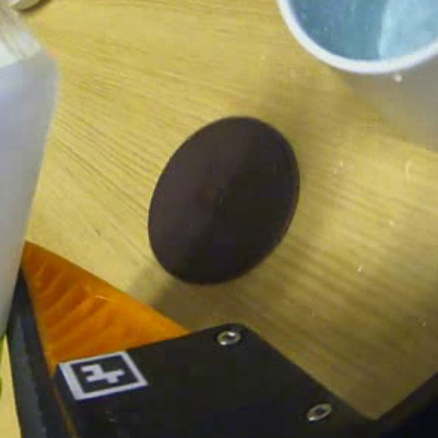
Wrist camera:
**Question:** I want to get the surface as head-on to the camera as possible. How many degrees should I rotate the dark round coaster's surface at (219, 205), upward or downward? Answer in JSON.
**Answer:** {"turn": "down", "degrees": 7}

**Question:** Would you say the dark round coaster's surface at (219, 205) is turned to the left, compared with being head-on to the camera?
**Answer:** Yes.

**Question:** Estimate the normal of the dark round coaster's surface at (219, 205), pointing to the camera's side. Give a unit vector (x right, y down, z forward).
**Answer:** x=-0.59, y=-0.08, z=-0.80

